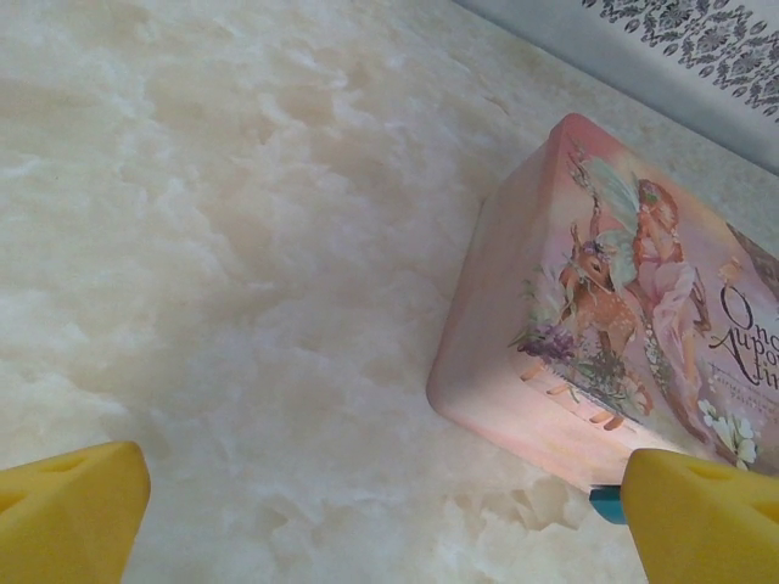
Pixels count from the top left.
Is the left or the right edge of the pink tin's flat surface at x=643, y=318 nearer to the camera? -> The left edge
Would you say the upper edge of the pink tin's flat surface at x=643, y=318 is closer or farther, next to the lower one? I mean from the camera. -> Farther
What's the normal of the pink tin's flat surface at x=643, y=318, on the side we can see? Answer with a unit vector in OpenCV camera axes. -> (0.45, -0.40, -0.80)
